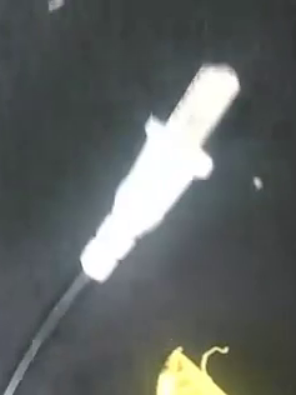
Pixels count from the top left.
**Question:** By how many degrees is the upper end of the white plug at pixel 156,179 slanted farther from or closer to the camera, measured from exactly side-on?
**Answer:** 2 deg farther

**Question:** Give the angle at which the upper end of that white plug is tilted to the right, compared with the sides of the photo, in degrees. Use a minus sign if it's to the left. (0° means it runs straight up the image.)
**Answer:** 34

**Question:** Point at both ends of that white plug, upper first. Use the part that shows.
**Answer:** 230,67 and 90,277

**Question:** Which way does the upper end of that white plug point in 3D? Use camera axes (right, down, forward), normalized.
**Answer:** (0.55, -0.84, 0.01)

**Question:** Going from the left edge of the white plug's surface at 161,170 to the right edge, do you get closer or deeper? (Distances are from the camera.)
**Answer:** deeper

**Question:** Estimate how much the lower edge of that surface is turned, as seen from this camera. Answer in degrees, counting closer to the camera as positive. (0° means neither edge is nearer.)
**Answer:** -4

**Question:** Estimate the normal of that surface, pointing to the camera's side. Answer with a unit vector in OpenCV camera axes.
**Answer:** (0.18, 0.11, -0.98)

